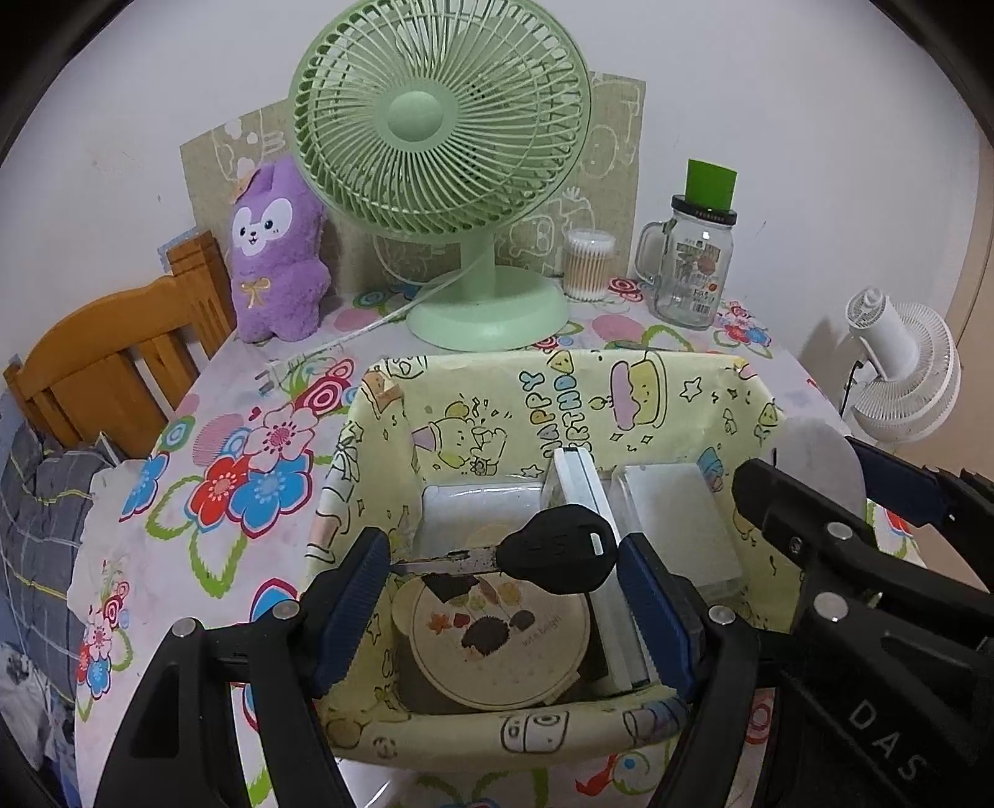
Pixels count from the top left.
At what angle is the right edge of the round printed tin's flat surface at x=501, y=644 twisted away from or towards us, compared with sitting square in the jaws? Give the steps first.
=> Normal (right, down, forward): [-0.05, -0.75, -0.66]
Line between the fingertips: [1.00, 0.01, 0.00]
Result: Towards us by 3°.
